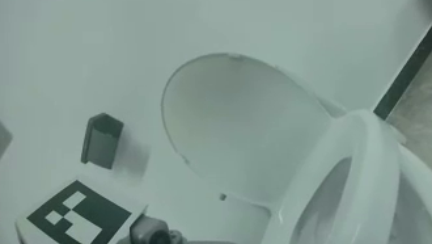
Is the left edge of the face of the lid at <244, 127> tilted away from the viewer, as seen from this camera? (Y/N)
Y
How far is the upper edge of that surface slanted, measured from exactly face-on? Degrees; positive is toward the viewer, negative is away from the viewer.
7
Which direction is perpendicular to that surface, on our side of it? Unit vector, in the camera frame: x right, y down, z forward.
[-0.33, 0.10, -0.94]
